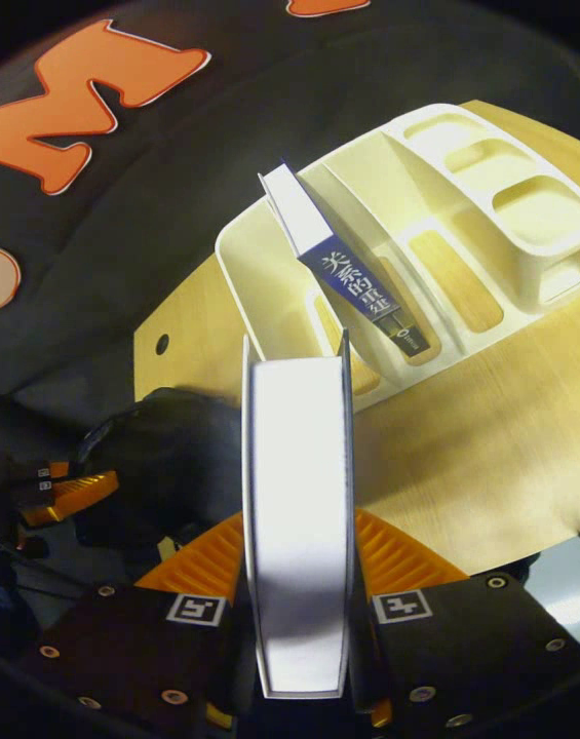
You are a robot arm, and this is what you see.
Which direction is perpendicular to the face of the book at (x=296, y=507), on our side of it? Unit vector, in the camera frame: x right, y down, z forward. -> x=-0.12, y=-0.32, z=-0.94
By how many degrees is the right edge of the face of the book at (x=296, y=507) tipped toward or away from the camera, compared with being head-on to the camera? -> 6 degrees toward the camera
